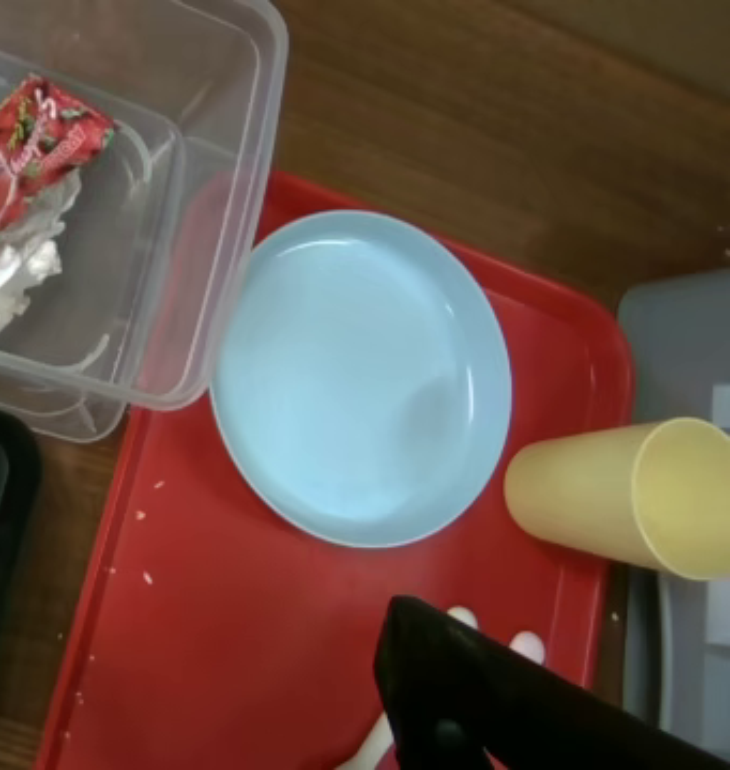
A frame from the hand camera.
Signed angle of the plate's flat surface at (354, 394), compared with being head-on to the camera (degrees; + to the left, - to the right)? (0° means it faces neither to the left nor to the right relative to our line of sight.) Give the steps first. Normal (right, down, forward): [0.57, -0.12, -0.81]
Result: -34
